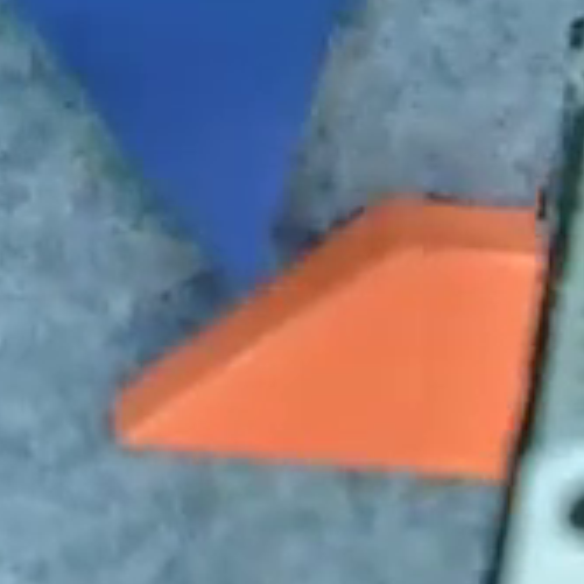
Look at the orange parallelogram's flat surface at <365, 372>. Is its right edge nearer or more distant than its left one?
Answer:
More distant
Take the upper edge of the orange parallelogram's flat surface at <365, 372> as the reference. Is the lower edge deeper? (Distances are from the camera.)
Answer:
Yes
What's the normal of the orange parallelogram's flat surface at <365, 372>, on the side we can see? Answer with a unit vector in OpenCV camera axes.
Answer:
[0.13, 0.59, -0.80]
